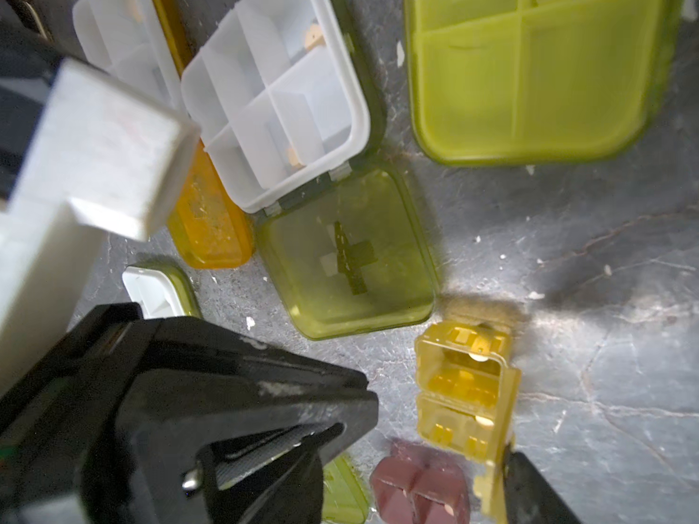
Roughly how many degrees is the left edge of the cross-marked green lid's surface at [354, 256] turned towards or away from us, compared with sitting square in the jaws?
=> 22 degrees away
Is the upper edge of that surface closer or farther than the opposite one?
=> closer
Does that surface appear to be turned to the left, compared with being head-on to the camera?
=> yes
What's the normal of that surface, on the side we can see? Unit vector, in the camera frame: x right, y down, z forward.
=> x=-0.56, y=0.34, z=-0.76
